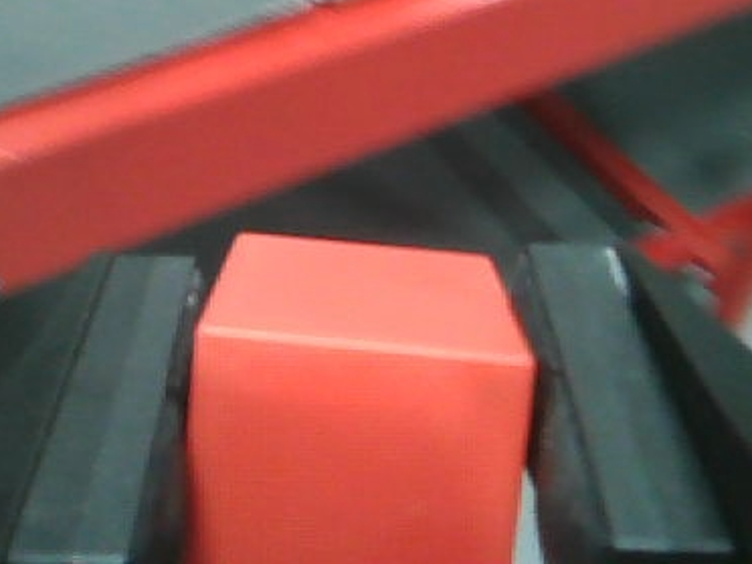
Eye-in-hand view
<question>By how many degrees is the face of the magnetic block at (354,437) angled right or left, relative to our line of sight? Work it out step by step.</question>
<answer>Normal (right, down, forward): x=0.00, y=0.28, z=-0.96
Result: 1 degree left</answer>
